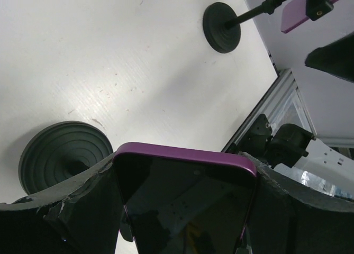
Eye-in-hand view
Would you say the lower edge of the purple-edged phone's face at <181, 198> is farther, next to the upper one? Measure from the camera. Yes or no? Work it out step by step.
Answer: Normal (right, down, forward): [-0.19, 0.47, -0.86]
Result: Yes.
